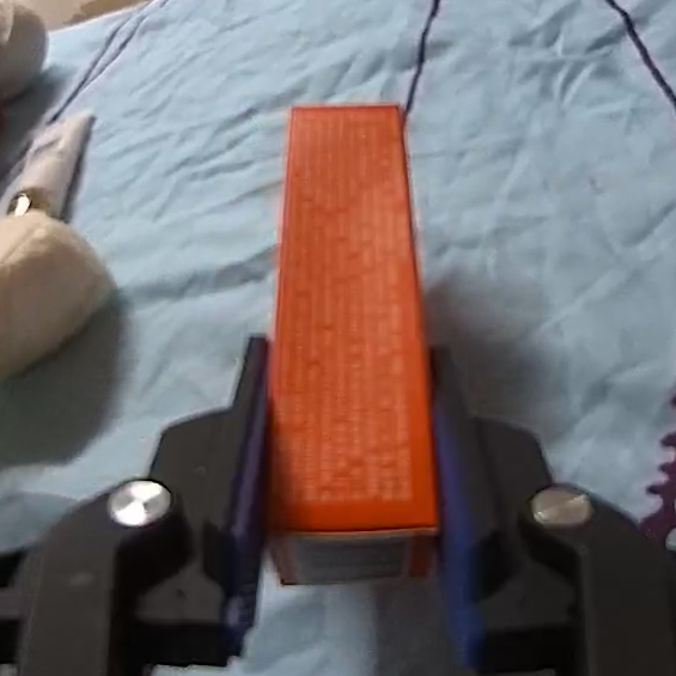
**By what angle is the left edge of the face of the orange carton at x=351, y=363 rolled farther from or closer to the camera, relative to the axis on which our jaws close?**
farther from the camera by 5 degrees

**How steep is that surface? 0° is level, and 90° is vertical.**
14 degrees

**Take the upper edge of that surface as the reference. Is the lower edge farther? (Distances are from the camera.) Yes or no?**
no

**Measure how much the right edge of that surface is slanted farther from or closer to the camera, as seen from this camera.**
closer to the camera by 5 degrees

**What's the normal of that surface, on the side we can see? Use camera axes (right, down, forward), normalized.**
x=-0.09, y=-0.57, z=-0.82

